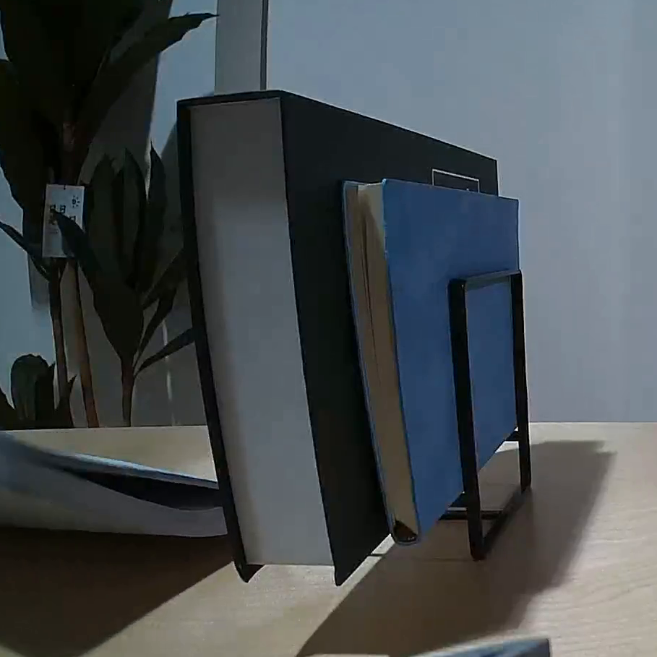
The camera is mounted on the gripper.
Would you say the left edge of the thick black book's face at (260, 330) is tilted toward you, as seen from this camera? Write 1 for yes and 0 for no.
0
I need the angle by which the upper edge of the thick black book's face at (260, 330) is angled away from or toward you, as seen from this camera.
8° toward
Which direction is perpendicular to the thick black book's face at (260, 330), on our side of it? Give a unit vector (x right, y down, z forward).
[-0.41, 0.12, -0.90]
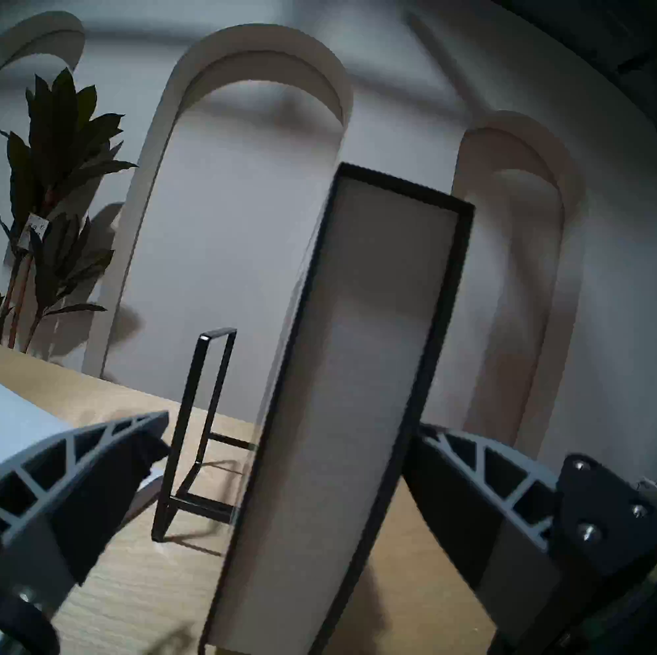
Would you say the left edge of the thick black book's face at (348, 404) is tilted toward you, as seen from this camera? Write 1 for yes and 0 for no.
1
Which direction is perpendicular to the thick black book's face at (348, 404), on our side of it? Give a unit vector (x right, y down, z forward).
[0.15, 0.03, -0.99]
